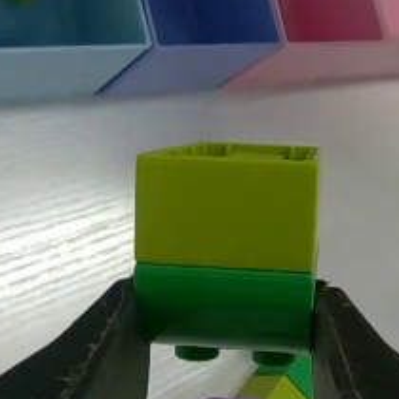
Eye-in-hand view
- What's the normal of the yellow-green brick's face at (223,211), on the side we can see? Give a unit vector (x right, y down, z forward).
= (-0.17, 0.12, -0.98)
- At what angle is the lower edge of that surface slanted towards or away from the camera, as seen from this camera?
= away from the camera by 8°
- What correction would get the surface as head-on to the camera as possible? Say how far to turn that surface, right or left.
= turn it right by 8°
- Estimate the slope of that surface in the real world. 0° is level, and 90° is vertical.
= 43°
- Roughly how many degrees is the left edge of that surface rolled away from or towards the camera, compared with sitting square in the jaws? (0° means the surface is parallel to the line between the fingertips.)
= away from the camera by 5°
